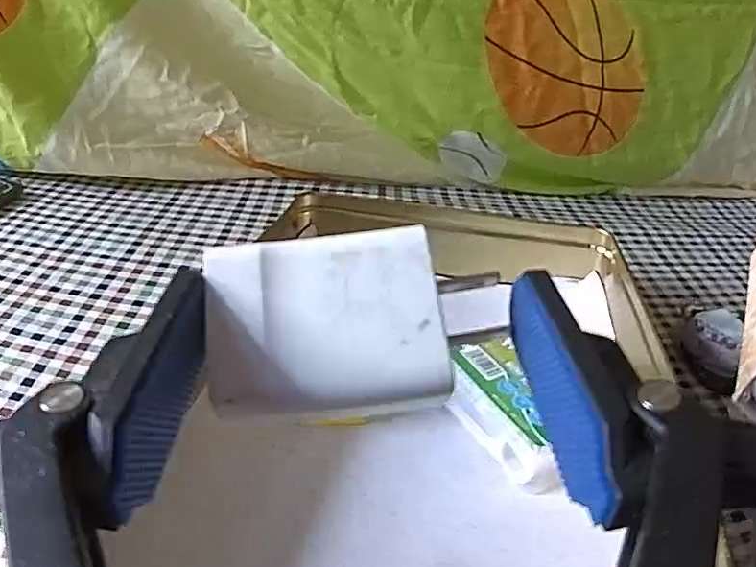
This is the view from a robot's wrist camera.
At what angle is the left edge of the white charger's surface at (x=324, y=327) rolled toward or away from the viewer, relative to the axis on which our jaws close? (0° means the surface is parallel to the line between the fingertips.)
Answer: 0 degrees
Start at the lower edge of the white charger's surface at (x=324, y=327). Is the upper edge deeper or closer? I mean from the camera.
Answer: deeper
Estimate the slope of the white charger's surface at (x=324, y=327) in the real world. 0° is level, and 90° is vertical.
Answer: 43 degrees
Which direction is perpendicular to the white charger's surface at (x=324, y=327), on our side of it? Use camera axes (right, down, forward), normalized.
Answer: [0.03, -0.30, -0.95]
